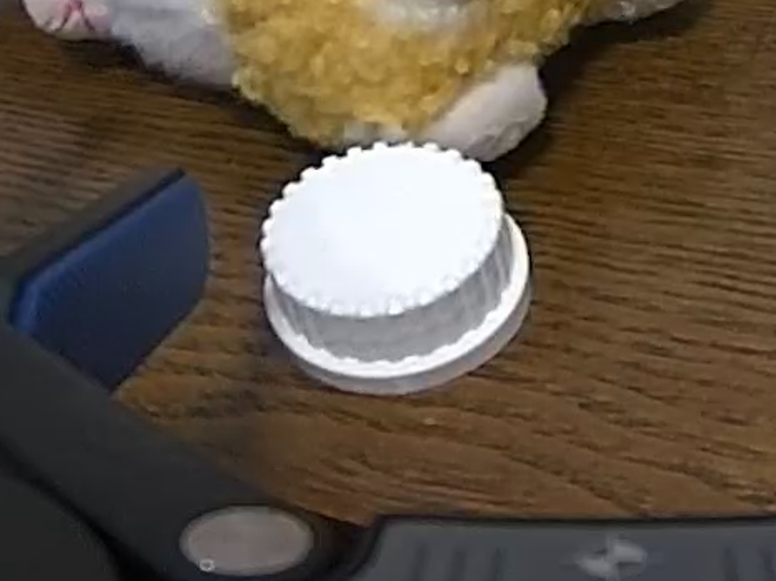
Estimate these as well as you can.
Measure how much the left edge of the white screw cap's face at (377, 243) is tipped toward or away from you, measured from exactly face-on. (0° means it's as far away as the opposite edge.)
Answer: 15 degrees away
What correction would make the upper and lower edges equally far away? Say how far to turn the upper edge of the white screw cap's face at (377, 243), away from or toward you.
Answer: Turn it 43 degrees toward me
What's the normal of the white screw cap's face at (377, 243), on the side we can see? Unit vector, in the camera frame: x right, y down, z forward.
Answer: x=-0.18, y=-0.64, z=-0.75
